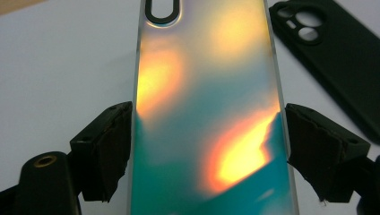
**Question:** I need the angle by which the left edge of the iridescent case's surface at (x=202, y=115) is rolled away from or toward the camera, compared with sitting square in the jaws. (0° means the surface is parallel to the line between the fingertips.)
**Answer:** 0°

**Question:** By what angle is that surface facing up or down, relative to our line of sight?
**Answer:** Up by 13°

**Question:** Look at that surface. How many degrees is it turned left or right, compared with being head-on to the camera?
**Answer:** Right by 4°

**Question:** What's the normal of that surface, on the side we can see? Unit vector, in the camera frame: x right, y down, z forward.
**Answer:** x=0.01, y=-0.26, z=-0.97

